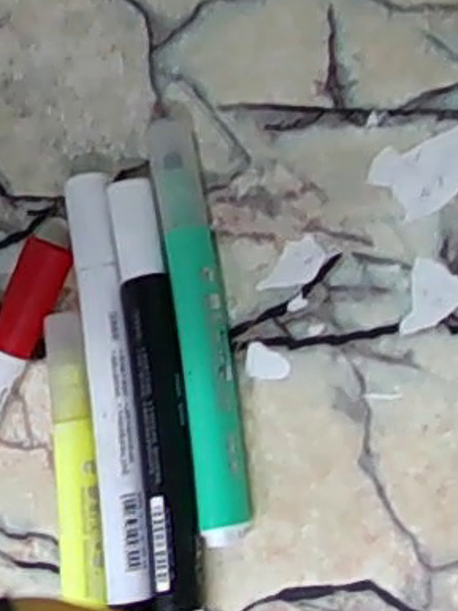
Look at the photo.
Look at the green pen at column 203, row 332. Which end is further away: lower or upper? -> the upper end
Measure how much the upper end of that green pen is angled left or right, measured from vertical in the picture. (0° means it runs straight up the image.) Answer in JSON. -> {"direction": "left", "degrees": 8}
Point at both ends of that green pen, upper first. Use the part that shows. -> column 166, row 118 and column 228, row 544
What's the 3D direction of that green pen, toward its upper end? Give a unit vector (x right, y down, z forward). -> x=-0.19, y=-0.97, z=0.17
